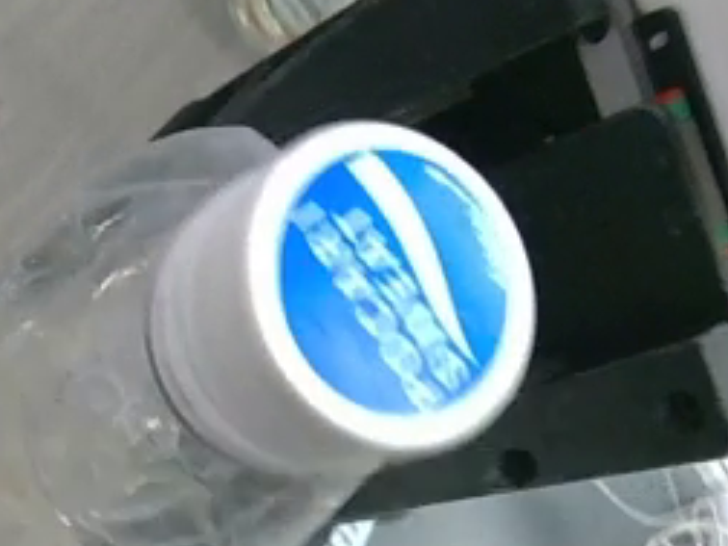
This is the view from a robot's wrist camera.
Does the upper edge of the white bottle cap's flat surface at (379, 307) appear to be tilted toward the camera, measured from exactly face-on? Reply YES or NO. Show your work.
Normal (right, down, forward): x=0.38, y=-0.23, z=-0.90
Result: NO

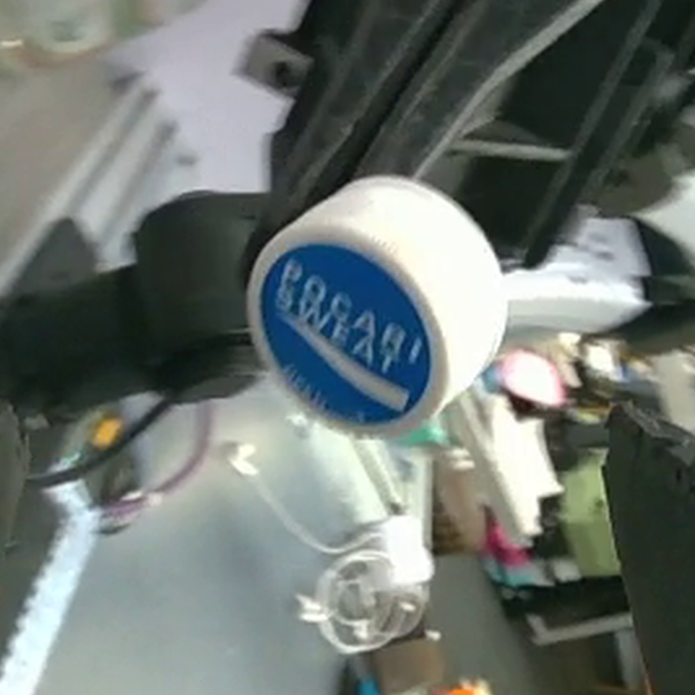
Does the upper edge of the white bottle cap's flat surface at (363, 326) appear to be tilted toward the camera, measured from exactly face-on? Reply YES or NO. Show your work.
Normal (right, down, forward): x=-0.52, y=0.39, z=-0.76
Result: YES

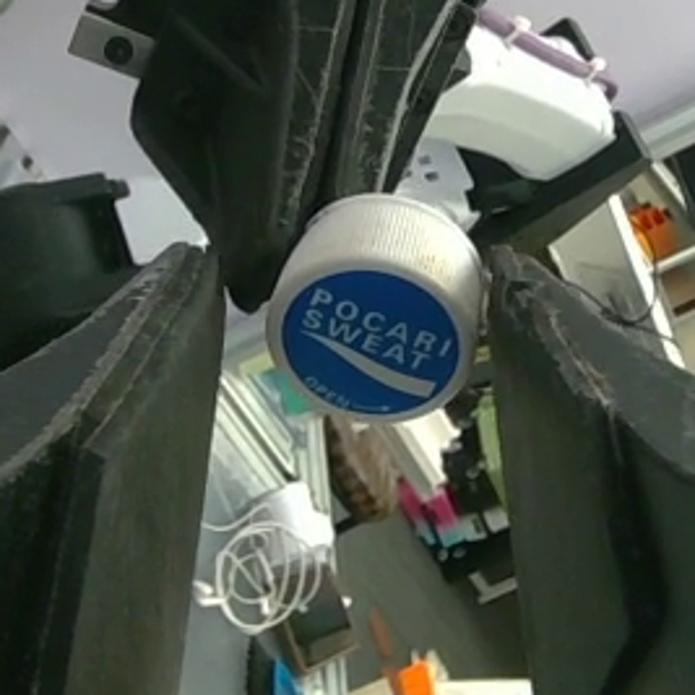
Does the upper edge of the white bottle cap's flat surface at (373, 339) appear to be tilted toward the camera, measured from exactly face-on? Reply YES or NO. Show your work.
Normal (right, down, forward): x=-0.17, y=0.58, z=-0.79
Result: YES

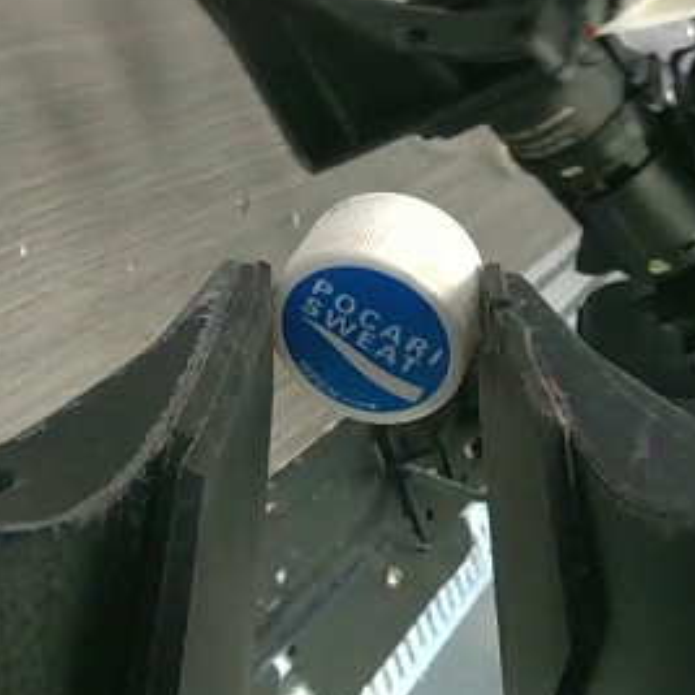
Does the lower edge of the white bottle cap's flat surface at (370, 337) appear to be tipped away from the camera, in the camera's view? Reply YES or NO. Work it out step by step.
Normal (right, down, forward): x=-0.30, y=0.50, z=-0.81
Result: YES

